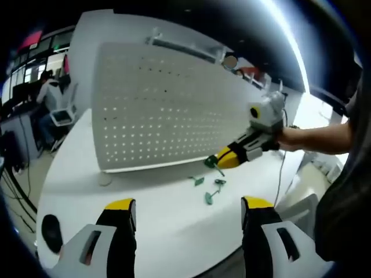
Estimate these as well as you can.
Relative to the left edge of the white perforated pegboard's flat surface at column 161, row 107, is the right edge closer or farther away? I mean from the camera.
Farther away
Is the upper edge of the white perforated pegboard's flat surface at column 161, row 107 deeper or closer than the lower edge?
Closer
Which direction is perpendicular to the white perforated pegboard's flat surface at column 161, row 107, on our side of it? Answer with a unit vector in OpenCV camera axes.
x=0.48, y=0.48, z=-0.73
